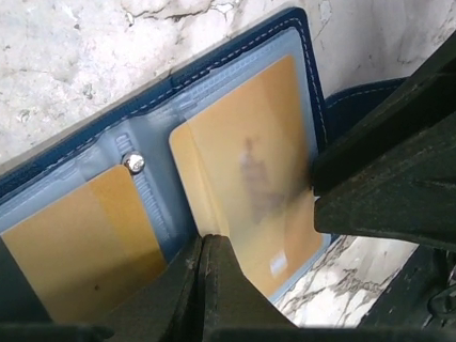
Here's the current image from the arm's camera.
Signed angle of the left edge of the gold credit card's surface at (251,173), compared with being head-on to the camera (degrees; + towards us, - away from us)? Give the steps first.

Normal (right, down, forward): x=0.68, y=0.18, z=-0.71
Result: 47

